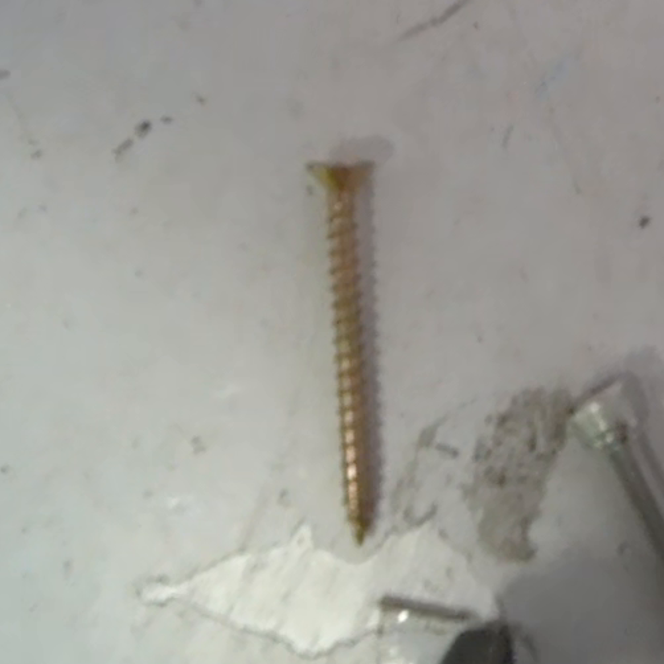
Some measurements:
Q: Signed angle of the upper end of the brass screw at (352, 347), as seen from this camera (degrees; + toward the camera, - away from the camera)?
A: 6
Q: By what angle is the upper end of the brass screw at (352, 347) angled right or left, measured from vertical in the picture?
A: Left by 4°
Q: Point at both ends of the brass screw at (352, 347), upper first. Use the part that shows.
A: (340, 162) and (364, 542)
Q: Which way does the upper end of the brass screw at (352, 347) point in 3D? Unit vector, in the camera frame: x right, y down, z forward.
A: (-0.09, -0.99, -0.09)
